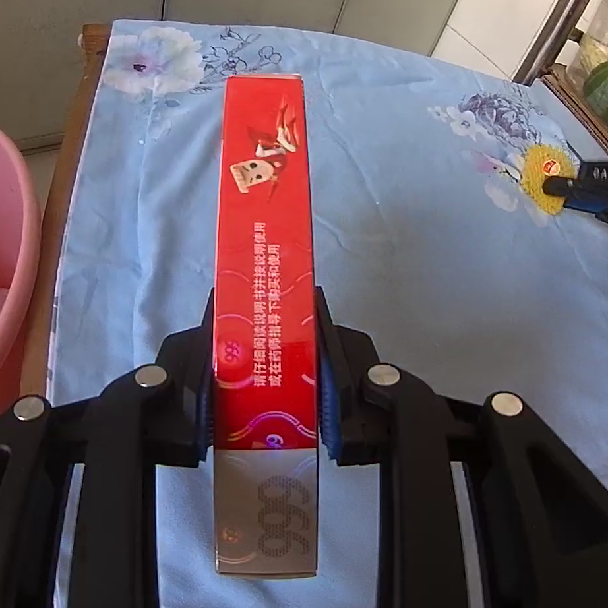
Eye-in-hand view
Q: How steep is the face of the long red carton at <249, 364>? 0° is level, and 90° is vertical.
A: 20 deg
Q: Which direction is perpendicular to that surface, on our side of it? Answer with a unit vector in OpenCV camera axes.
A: [0.16, -0.13, -0.98]
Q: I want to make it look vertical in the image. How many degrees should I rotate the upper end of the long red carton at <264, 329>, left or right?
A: turn it right by 1 deg
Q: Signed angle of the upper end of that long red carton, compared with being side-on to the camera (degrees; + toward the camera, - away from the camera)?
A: -6
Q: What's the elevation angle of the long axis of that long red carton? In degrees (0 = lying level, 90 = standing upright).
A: 17 deg
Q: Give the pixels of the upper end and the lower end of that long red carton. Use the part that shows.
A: <261, 75> and <268, 577>
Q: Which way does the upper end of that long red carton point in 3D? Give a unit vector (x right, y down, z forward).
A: [-0.04, -0.99, 0.13]
